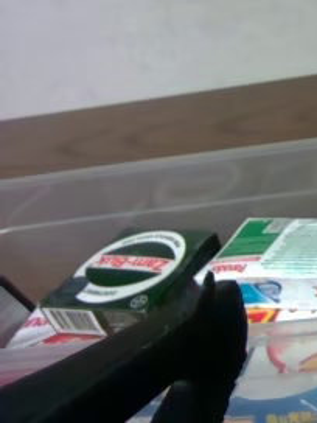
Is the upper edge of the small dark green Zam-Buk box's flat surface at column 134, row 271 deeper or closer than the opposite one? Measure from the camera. Deeper
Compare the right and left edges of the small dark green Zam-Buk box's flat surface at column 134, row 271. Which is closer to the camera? Right
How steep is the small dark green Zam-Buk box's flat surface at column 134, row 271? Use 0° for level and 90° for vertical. 8 degrees
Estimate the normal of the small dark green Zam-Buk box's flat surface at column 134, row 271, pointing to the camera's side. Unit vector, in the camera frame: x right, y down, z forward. x=-0.37, y=-0.73, z=-0.57
